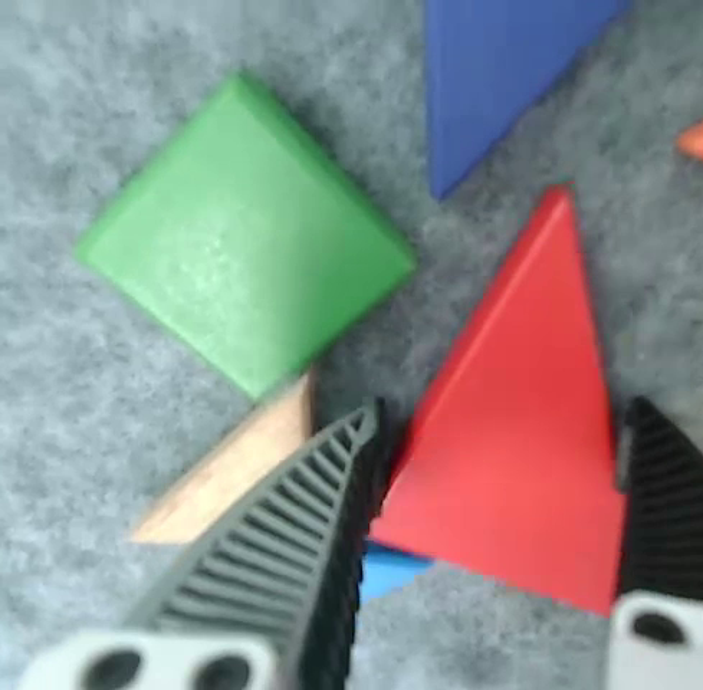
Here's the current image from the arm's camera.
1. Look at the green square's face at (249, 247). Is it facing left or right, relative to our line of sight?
Left
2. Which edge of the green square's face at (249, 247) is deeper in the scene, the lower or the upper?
Lower
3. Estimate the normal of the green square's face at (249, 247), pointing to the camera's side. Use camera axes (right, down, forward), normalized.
(-0.10, 0.46, -0.88)
